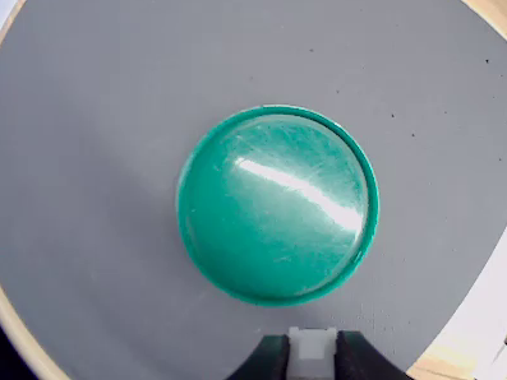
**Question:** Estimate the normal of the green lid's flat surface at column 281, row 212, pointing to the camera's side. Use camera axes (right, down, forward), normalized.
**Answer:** x=-0.05, y=-0.04, z=-1.00

